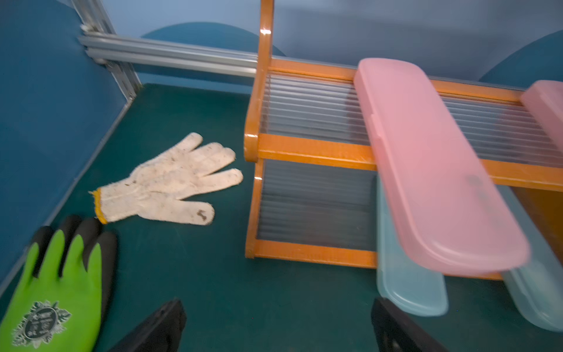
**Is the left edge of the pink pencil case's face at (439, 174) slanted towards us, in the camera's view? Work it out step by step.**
Normal (right, down, forward): x=0.08, y=-0.56, z=-0.82
Result: yep

